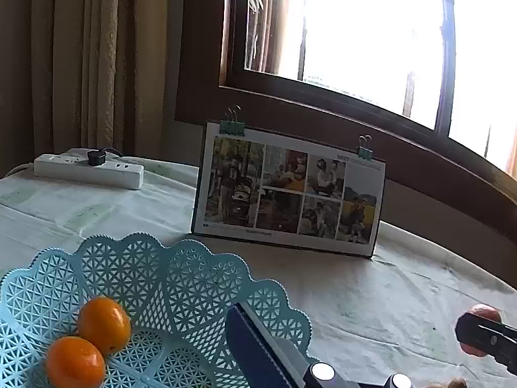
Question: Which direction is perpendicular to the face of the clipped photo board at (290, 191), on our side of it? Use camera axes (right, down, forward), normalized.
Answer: x=0.30, y=0.08, z=-0.95

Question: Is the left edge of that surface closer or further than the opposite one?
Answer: closer

